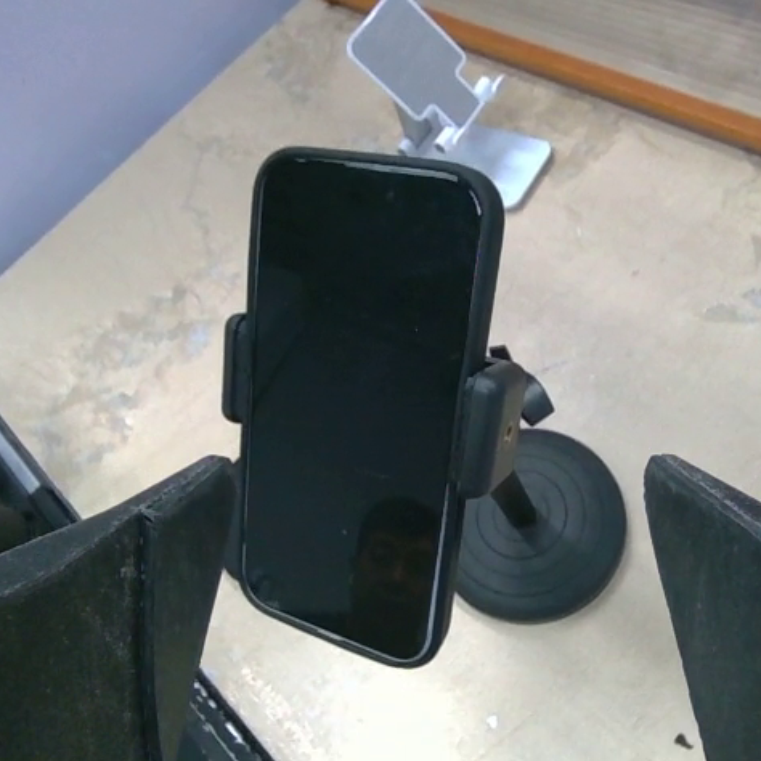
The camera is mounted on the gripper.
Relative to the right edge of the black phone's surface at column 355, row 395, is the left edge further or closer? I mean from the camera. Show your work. Normal (right, down, forward): [-0.48, 0.18, -0.86]
Result: further
